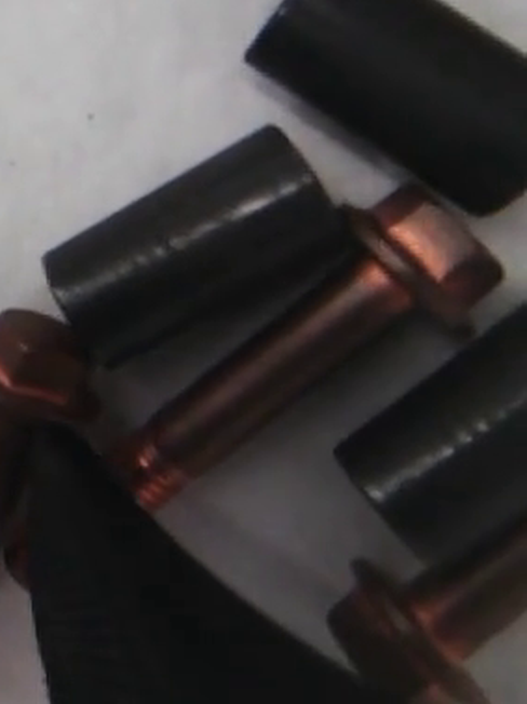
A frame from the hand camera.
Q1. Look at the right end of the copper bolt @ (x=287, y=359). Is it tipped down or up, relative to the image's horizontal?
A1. up

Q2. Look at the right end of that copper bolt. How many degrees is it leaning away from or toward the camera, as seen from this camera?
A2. toward the camera by 5°

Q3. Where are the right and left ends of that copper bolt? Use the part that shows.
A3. (x=462, y=224) and (x=126, y=484)

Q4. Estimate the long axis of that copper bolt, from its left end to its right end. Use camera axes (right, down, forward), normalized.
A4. (0.76, -0.64, -0.10)

